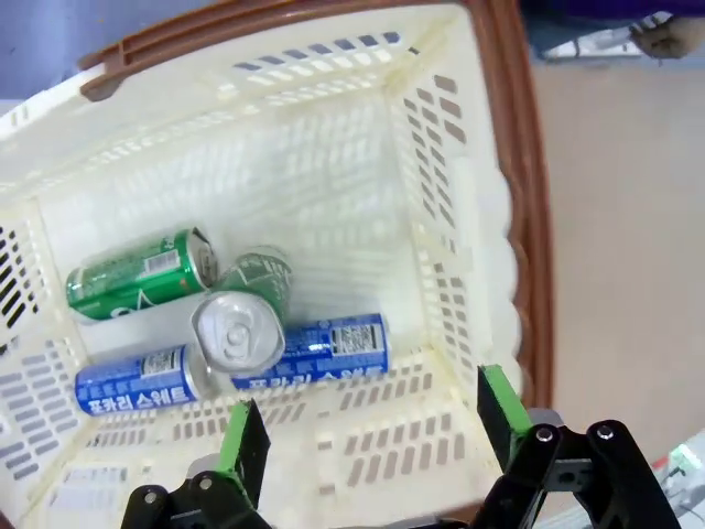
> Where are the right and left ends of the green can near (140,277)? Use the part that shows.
(213,252) and (68,303)
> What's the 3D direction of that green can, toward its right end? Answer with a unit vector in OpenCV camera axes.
(0.96, -0.27, 0.01)
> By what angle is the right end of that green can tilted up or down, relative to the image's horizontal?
Up by 19°
